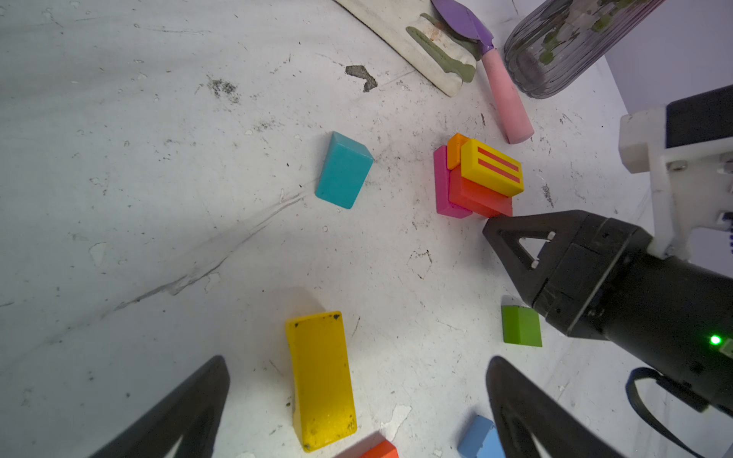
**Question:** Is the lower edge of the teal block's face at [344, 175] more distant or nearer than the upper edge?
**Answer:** More distant.

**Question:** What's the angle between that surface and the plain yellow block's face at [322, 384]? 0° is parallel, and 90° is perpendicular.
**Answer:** 43 degrees.

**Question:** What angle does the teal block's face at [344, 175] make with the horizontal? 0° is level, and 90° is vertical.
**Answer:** 44 degrees.

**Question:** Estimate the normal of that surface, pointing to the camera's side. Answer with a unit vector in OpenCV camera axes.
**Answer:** [0.17, 0.45, -0.88]

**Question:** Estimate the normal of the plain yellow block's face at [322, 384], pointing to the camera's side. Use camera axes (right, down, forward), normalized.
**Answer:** [0.39, -0.25, -0.88]

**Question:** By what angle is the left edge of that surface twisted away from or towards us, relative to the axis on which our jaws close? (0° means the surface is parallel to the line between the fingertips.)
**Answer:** Towards us by 21 degrees.

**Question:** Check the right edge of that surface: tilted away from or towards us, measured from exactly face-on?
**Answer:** Away from us.

